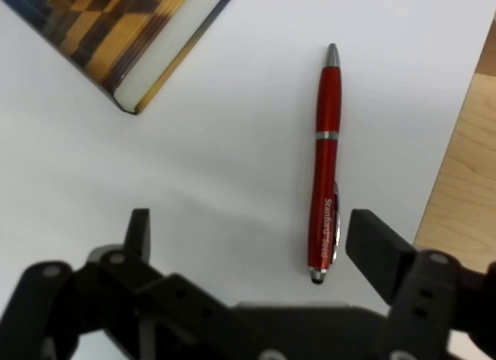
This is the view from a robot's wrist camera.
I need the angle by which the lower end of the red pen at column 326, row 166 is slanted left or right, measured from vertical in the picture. Left by 2°
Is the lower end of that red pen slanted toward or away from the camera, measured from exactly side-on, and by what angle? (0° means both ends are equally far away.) Toward the camera by 11°
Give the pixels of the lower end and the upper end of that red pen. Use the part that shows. column 321, row 284 and column 331, row 43
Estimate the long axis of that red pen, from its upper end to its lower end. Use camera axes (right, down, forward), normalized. x=-0.06, y=0.99, z=-0.12
